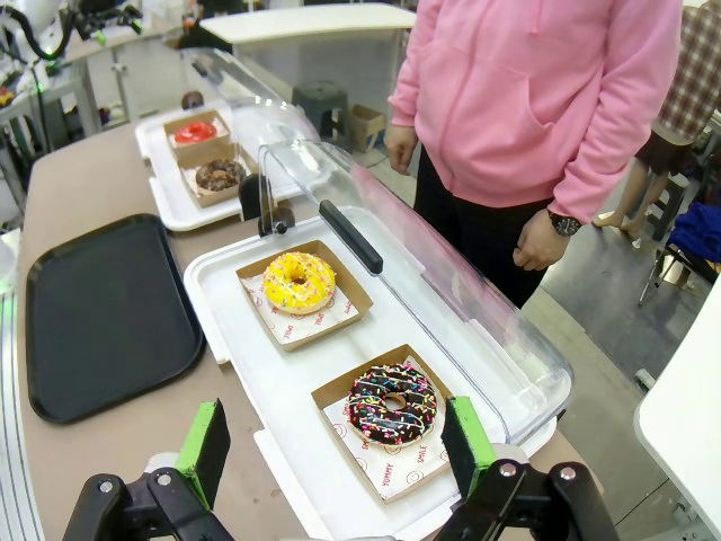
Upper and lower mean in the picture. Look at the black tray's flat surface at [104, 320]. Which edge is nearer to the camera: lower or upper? lower
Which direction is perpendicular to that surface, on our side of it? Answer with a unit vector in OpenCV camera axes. x=0.05, y=-0.69, z=-0.72
